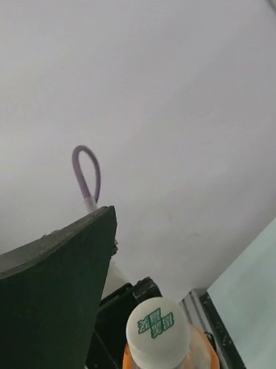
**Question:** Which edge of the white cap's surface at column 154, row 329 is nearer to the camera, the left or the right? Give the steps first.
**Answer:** Normal (right, down, forward): x=-0.38, y=-0.49, z=-0.78
Result: right

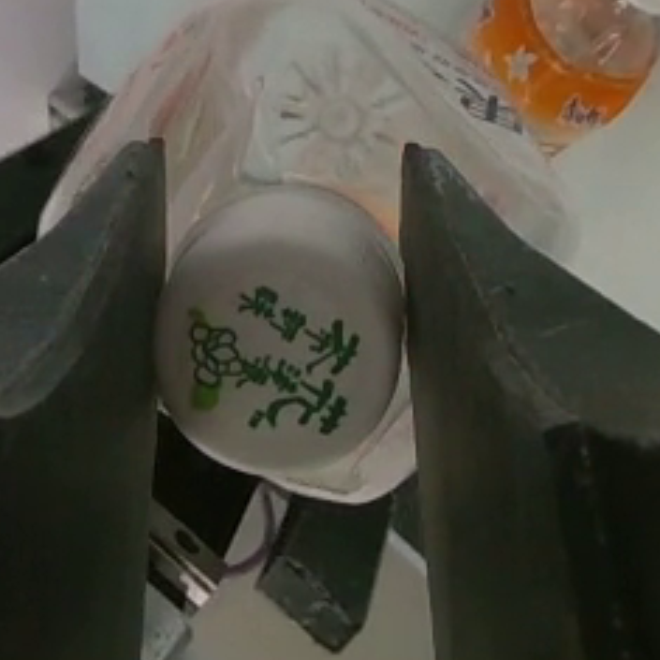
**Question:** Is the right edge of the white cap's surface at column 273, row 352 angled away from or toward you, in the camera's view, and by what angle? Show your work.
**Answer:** Normal (right, down, forward): x=0.05, y=0.20, z=-0.98
Result: 0°

